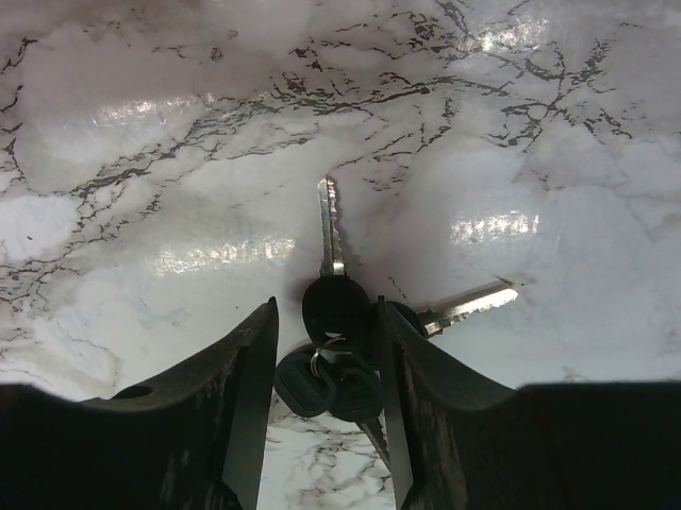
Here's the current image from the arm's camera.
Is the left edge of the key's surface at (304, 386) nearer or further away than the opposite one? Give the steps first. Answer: Normal (right, down, forward): [-0.25, 0.23, -0.94]
Result: further away
